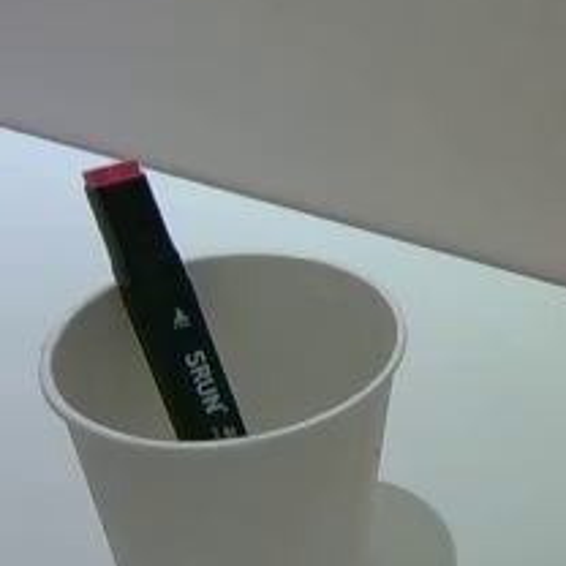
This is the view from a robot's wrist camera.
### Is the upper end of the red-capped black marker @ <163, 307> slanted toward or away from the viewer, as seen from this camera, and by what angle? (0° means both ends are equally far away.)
7 deg toward the viewer

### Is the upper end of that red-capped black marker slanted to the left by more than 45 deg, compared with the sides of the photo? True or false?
False

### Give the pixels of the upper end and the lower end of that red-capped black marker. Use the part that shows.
<110, 165> and <214, 445>

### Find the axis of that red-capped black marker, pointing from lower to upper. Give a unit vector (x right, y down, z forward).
x=-0.31, y=-0.94, z=-0.12

